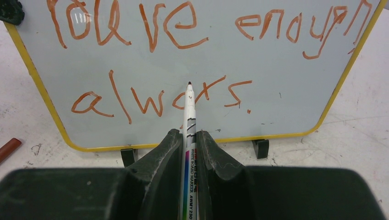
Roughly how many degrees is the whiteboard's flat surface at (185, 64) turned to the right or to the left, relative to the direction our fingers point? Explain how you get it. Normal (right, down, forward): x=0.12, y=0.59, z=-0.80
Fingers: x=-0.01, y=-0.77, z=0.64
Result: To the right by 7 deg
